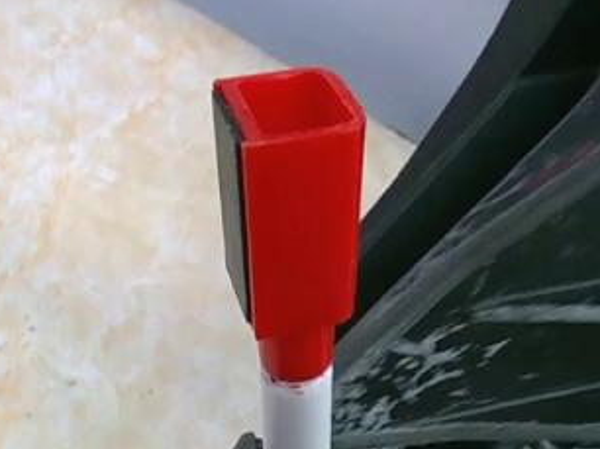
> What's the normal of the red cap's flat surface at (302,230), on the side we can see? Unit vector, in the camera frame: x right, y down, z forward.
x=0.27, y=0.55, z=-0.79
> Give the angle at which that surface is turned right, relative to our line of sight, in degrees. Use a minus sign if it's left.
19
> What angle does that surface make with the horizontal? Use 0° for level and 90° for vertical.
72 degrees
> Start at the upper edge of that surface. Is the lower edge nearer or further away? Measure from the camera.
further away
